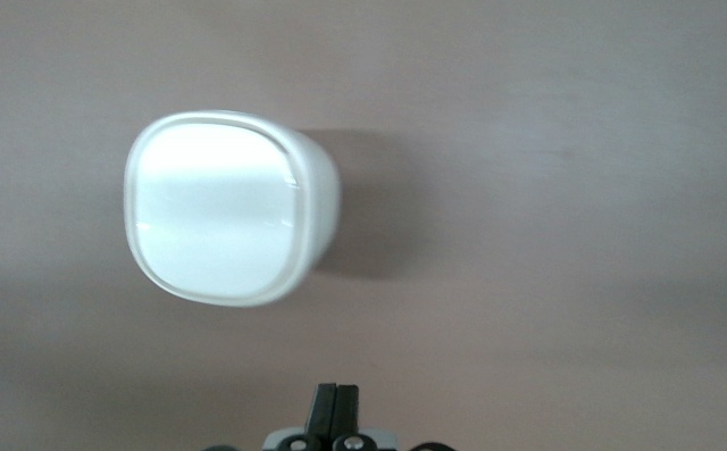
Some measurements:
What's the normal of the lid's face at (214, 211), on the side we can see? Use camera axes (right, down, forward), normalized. x=-0.12, y=0.16, z=-0.98
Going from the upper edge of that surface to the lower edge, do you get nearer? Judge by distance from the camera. No.
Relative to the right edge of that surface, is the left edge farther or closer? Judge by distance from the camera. Farther.
